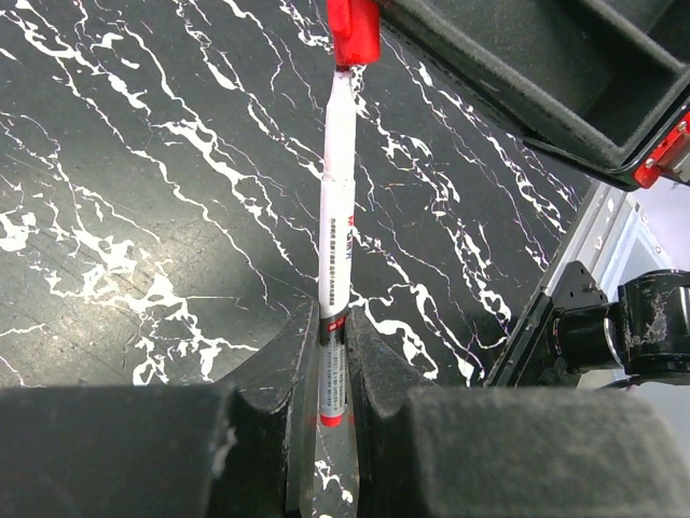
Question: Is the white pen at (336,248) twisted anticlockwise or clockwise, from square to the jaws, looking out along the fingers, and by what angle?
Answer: 2 deg clockwise

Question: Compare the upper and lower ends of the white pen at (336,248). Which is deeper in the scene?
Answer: the lower end

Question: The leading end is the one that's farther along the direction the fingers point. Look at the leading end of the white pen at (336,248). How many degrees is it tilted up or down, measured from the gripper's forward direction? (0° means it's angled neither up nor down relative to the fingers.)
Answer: 67 deg up

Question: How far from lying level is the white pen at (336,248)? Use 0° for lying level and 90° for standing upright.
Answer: 38 deg

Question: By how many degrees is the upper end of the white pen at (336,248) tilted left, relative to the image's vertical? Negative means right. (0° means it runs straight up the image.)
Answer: -2

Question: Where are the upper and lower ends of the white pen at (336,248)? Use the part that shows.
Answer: (340,67) and (331,425)

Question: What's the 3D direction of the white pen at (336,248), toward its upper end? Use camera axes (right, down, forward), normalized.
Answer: (0.03, -0.90, -0.44)

